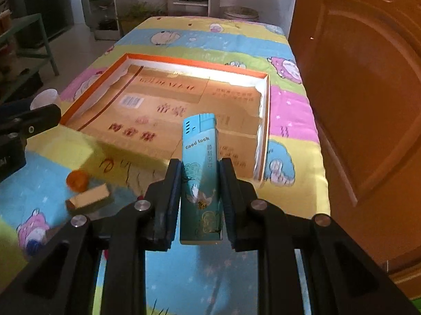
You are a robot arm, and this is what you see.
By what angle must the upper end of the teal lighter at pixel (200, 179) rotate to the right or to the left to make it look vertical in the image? 0 degrees.
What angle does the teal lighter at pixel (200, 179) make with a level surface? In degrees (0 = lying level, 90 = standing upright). 12 degrees.
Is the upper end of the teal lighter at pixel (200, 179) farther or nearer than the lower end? Farther.
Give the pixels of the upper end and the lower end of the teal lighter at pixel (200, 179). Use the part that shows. (199, 113) and (200, 244)
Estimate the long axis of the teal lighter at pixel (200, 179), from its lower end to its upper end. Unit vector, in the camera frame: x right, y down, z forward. x=-0.03, y=-0.92, z=0.38
